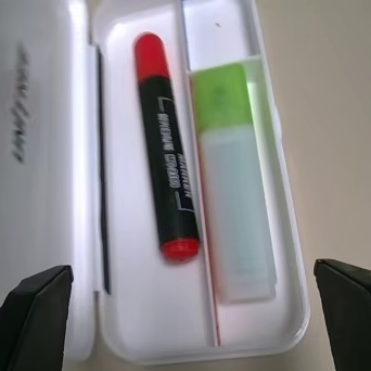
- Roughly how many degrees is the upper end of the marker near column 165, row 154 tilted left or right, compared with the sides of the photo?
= left by 10°
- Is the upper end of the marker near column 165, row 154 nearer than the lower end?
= no
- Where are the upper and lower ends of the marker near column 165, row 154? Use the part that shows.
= column 144, row 33 and column 183, row 262
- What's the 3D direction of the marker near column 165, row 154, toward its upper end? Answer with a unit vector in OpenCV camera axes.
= [-0.16, -0.87, 0.47]
